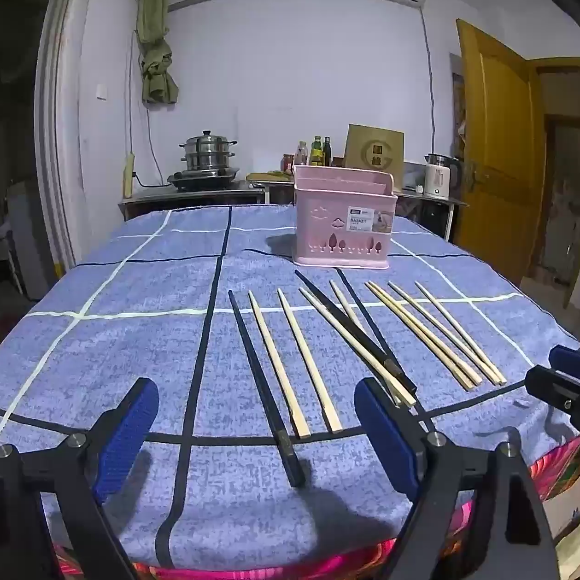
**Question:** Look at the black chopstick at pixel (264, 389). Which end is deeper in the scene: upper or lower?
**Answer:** the upper end

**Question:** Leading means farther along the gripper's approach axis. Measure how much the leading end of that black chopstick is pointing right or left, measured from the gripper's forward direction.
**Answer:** left by 14 deg

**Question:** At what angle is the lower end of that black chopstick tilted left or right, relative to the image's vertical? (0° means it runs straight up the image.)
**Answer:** right by 20 deg

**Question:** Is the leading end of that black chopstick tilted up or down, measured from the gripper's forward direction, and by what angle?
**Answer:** up by 15 deg

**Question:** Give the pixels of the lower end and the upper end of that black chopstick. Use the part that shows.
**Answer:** (300, 487) and (229, 290)

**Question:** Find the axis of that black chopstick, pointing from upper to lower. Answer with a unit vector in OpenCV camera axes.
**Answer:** x=0.33, y=0.45, z=-0.83

